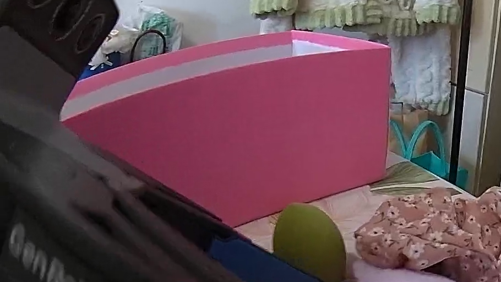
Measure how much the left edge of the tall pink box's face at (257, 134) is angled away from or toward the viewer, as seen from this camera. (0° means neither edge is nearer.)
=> 19° toward the viewer
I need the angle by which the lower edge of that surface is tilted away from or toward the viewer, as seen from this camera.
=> 16° away from the viewer
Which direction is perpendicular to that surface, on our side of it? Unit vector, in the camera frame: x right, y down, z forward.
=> x=0.30, y=0.28, z=-0.91
